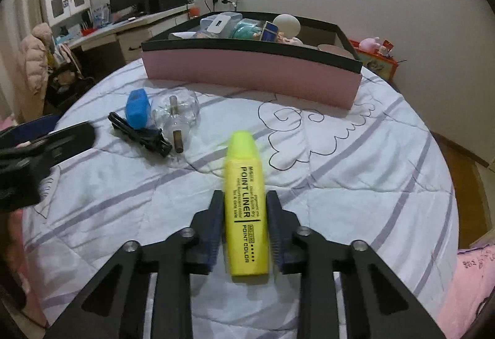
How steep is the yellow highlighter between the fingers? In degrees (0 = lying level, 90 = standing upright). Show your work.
Ends: upper (240, 131); lower (251, 275)
Axis, lower to upper (right, down, forward): [-0.08, -0.85, 0.52]
Up: [0.01, -0.57, -0.82]
Result: 4 degrees
